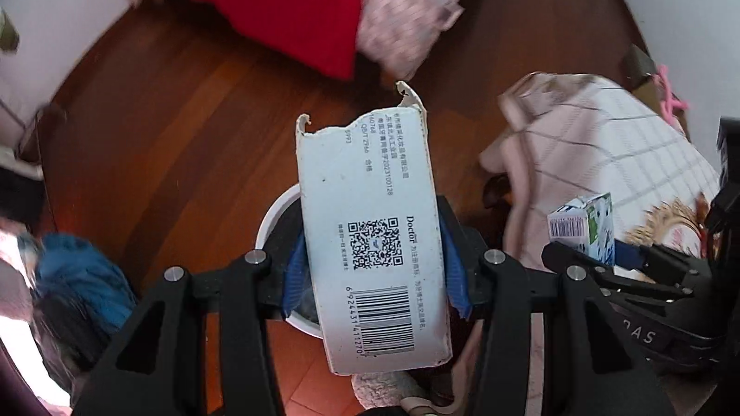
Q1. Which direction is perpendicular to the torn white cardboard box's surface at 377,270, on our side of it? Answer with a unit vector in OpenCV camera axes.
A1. [-0.01, 0.01, -1.00]

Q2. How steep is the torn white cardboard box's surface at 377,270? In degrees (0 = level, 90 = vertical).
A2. 15°

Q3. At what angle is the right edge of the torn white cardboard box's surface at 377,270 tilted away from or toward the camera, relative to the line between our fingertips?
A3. 1° toward the camera

